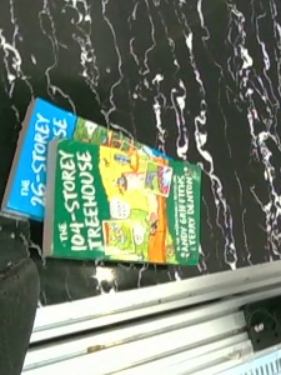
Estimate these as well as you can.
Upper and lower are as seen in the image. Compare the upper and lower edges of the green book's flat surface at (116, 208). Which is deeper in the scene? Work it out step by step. Normal (right, down, forward): (0.53, -0.20, -0.82)
Result: The upper edge.
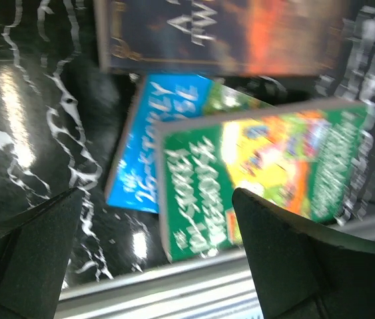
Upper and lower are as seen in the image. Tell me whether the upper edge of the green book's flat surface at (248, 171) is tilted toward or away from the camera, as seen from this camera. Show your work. Normal (right, down, forward): (0.34, 0.38, -0.86)
Result: Toward the camera.
